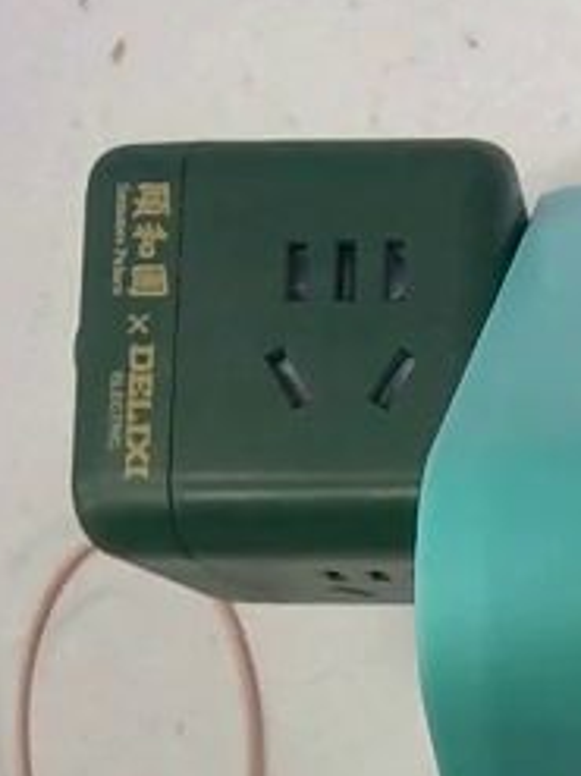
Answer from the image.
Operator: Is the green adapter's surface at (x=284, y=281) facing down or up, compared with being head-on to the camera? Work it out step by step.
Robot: Normal (right, down, forward): [-0.29, -0.33, -0.90]
Result: Up.
